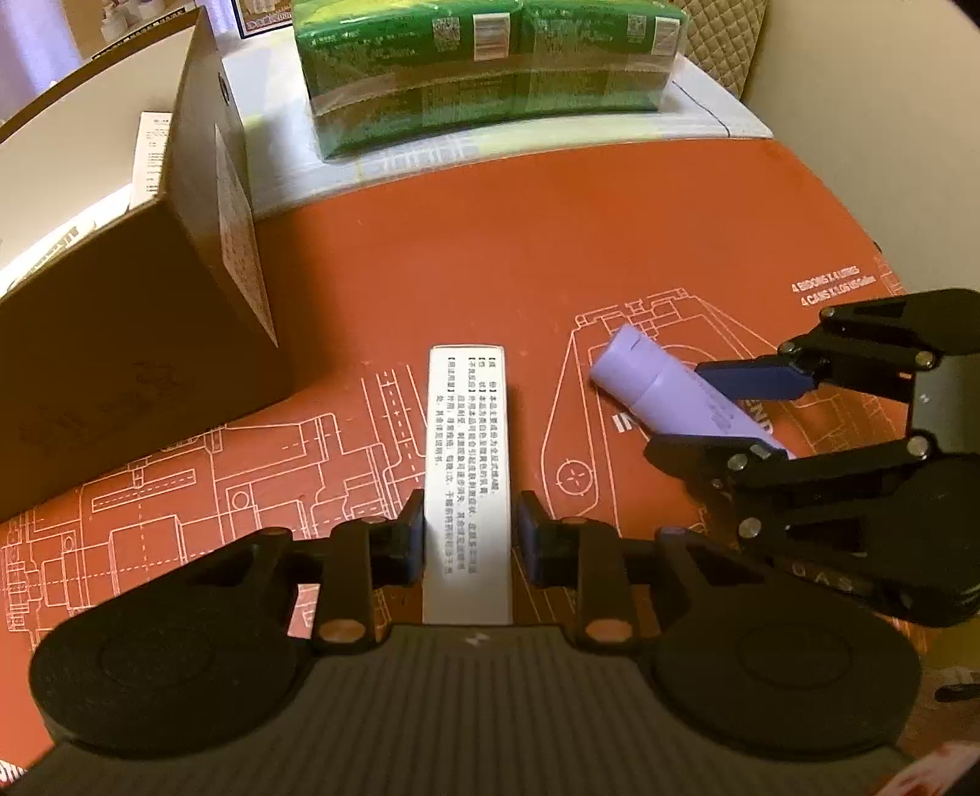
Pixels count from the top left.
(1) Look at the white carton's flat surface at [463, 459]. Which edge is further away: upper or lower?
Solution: The upper edge
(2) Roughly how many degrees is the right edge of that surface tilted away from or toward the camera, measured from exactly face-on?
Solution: 2 degrees away from the camera
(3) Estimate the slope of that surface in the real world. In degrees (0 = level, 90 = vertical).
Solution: 2 degrees
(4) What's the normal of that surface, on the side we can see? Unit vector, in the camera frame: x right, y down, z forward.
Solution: x=0.09, y=-0.40, z=-0.91
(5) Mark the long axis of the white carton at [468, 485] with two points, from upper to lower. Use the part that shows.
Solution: [471, 344] and [465, 625]
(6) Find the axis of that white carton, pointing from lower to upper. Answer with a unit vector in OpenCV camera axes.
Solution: x=0.00, y=-0.92, z=0.39
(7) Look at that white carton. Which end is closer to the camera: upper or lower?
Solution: The lower end
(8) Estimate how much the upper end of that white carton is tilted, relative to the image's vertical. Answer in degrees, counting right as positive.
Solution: 1
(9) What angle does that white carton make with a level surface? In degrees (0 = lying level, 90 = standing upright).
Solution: 1 degree
